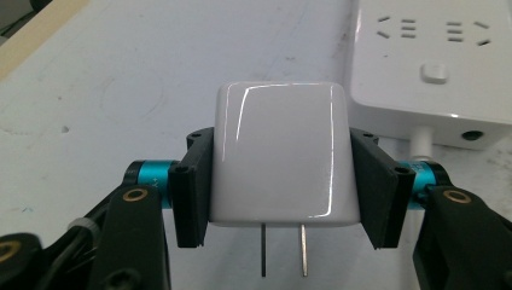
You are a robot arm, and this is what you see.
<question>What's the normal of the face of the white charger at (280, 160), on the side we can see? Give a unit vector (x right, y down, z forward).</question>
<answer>[-0.06, -0.31, -0.95]</answer>
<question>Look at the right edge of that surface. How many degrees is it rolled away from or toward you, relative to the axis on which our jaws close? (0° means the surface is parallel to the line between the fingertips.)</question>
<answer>4 degrees toward.</answer>
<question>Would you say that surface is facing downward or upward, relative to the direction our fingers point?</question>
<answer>Up.</answer>
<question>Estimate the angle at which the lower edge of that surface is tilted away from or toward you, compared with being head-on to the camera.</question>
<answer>15 degrees toward.</answer>
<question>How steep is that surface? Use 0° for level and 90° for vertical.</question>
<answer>8 degrees.</answer>
